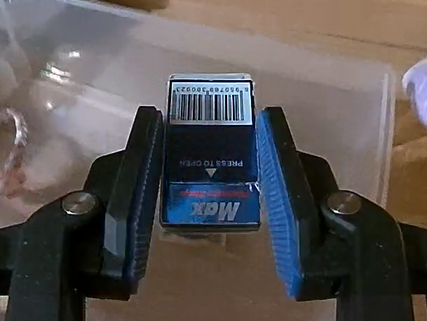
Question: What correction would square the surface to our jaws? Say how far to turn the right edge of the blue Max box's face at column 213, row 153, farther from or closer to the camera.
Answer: Turn it farther from the camera by 3 degrees

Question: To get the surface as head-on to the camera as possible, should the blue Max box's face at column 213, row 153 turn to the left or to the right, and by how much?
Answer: Turn it to the right by 2 degrees

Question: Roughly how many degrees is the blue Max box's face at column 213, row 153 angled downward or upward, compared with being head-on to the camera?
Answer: Upward by 25 degrees

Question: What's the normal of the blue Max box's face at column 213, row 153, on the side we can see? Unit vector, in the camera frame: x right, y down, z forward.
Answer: [-0.03, -0.41, -0.91]

